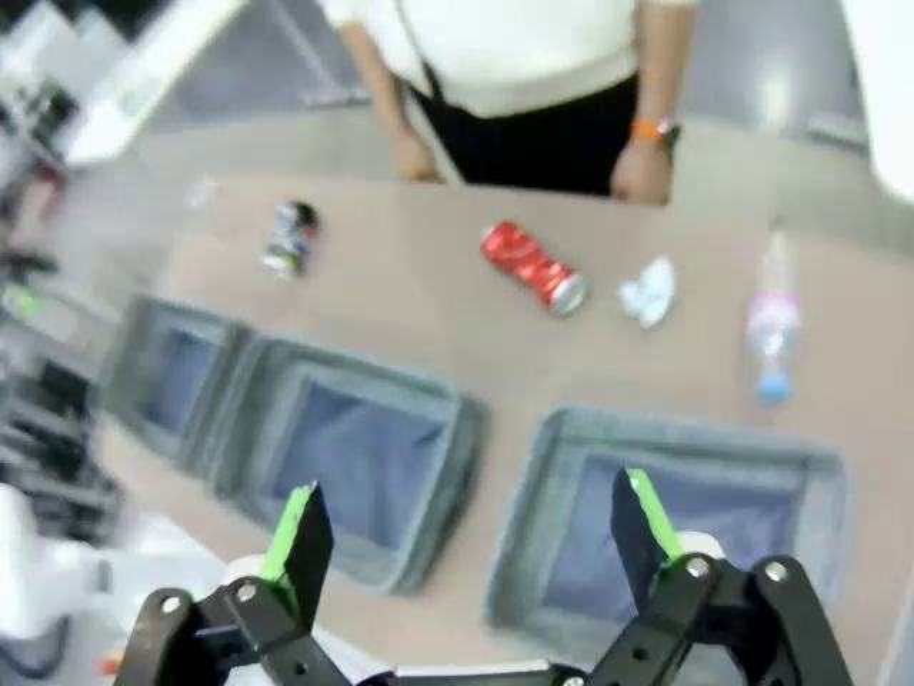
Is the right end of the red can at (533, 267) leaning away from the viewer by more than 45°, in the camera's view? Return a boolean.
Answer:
false
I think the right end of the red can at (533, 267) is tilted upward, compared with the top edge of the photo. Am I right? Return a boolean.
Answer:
false
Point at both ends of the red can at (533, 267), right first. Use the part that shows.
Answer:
(579, 305) and (488, 229)
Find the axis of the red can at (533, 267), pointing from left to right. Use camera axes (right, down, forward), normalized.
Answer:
x=0.57, y=0.62, z=-0.54
